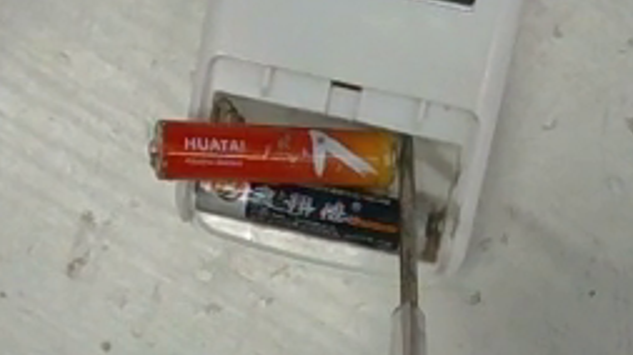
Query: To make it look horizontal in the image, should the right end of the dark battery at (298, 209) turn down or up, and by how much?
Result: turn it 9° up
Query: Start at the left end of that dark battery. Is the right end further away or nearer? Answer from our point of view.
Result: nearer
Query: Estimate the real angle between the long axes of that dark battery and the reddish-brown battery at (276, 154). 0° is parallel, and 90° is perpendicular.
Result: 13°
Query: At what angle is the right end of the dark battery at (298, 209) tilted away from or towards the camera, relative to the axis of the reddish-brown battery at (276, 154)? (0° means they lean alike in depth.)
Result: 11° towards
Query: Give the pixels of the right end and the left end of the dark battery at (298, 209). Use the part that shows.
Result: (400, 225) and (193, 193)
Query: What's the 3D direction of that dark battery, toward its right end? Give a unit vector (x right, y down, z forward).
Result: (0.98, 0.14, -0.14)
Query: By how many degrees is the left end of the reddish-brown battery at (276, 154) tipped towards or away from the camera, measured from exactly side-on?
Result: 1° towards
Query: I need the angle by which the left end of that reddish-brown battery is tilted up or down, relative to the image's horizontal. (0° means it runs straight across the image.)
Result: 3° up
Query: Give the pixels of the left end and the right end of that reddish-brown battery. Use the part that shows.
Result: (151, 148) and (397, 161)
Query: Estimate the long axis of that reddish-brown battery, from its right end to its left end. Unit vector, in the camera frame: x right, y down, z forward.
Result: (-1.00, -0.05, -0.05)
